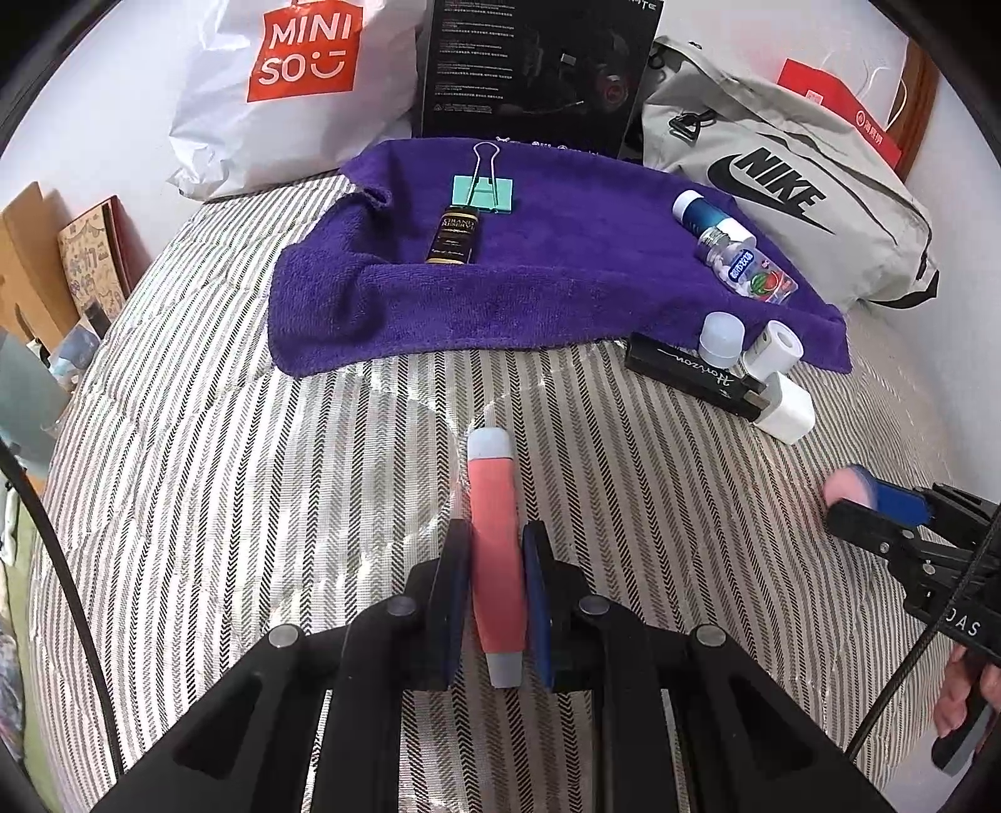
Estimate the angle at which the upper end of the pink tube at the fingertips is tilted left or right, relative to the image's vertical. 4° left
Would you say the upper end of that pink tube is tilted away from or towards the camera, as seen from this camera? away from the camera
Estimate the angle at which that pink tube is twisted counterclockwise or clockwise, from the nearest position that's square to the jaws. 5° counterclockwise
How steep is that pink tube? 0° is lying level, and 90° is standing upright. 4°
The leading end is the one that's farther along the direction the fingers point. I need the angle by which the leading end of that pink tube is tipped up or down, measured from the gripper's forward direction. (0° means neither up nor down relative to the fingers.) 48° up
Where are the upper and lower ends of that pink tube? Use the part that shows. (488, 427) and (506, 687)
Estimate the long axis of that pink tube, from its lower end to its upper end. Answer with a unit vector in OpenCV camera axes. (-0.07, -0.86, 0.51)
